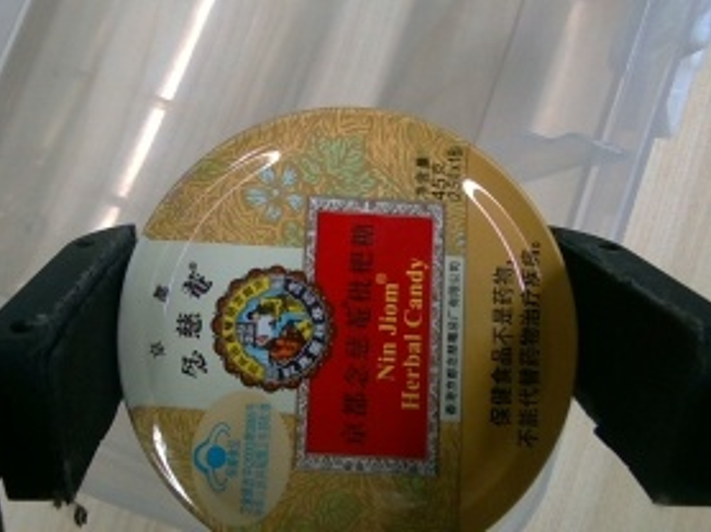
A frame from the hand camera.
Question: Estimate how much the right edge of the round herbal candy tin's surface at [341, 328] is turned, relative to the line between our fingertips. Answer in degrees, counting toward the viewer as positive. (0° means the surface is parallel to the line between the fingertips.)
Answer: 1

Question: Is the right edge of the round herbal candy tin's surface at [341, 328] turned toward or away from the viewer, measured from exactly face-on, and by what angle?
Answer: away by 5°

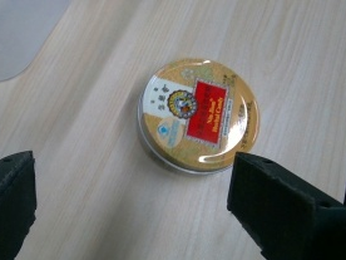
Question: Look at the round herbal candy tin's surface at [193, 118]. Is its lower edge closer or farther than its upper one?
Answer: closer

